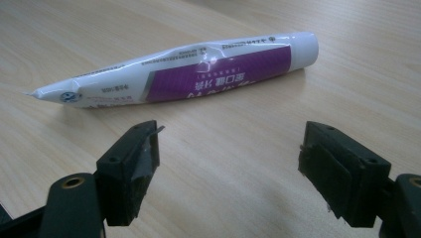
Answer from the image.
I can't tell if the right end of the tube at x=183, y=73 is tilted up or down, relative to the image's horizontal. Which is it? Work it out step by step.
Ends: right x=318, y=47; left x=34, y=103
Result: Up
